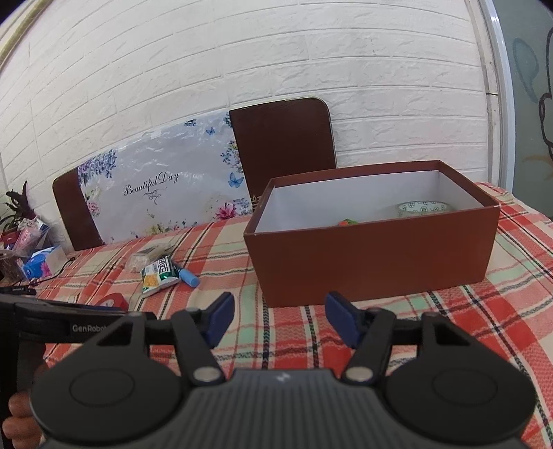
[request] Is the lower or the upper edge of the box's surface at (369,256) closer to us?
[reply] the upper edge
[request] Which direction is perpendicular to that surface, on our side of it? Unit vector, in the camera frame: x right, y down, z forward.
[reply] x=-0.13, y=0.51, z=-0.85
